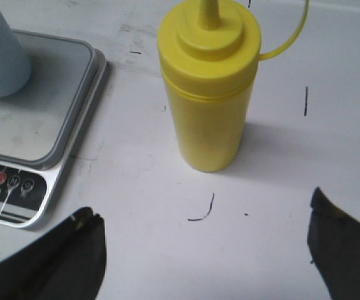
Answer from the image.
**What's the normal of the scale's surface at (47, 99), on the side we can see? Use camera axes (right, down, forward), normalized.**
[-0.07, -0.35, -0.93]

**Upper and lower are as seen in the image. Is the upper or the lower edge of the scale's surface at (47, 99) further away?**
the upper edge

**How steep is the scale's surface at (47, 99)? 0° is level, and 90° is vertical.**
2°

